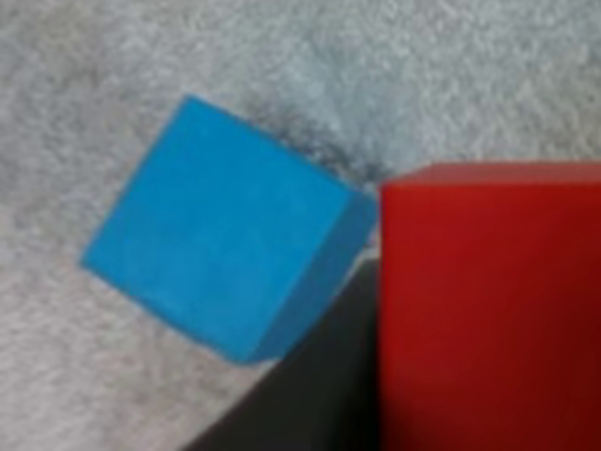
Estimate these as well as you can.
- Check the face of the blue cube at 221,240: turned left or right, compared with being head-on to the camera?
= Left.
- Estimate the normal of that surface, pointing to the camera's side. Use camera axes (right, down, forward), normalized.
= [-0.23, -0.04, -0.97]
